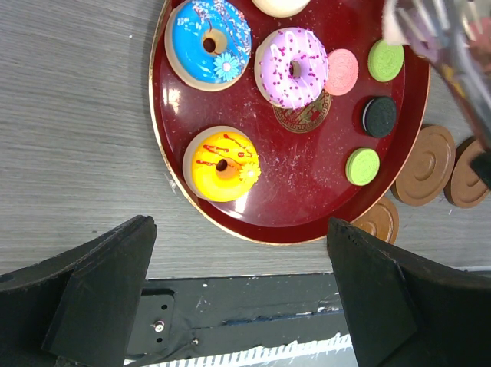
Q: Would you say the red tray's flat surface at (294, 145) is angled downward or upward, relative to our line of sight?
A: down
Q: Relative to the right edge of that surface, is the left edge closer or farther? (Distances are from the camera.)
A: closer
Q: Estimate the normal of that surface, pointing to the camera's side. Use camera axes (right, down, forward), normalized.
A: (0.38, 0.27, -0.88)
